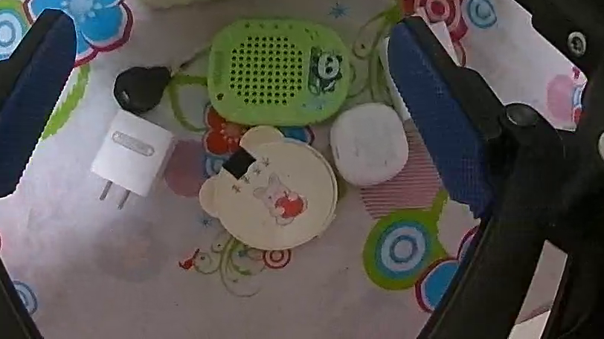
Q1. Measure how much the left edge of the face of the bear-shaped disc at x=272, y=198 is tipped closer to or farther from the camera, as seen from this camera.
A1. 2 degrees closer.

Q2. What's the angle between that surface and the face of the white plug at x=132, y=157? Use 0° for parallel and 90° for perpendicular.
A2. 1 degree.

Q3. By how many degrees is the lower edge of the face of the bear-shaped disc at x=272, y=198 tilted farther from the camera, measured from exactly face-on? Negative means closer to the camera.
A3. 3

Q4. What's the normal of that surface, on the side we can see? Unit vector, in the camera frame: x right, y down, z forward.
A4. [0.09, -0.01, -1.00]

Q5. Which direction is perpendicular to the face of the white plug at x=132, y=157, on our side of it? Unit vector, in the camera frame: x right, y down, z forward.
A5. [0.11, -0.03, -0.99]

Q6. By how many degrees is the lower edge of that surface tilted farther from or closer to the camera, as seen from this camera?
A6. 3 degrees closer.

